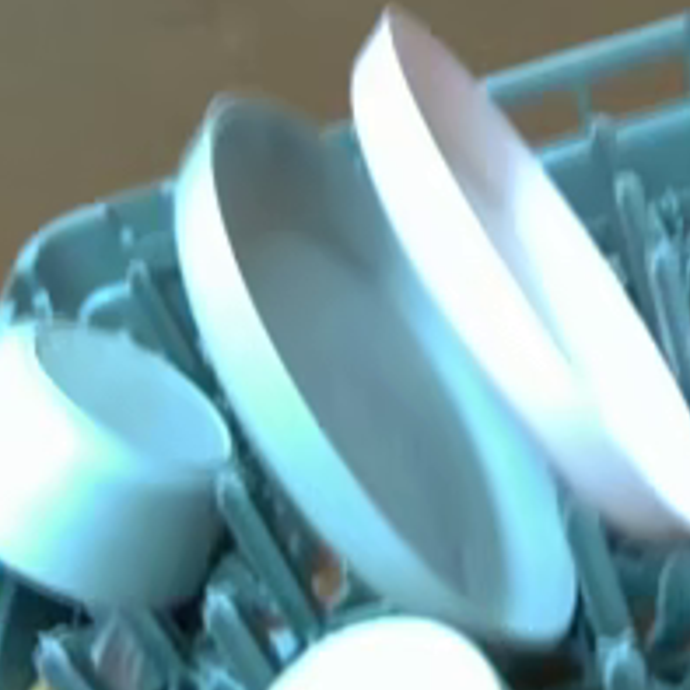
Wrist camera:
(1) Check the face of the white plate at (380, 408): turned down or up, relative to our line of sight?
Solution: Up.
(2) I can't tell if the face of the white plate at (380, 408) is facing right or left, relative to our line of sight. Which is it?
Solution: Right.
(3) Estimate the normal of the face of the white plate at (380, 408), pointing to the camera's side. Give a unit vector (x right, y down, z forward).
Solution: [0.79, -0.54, -0.28]
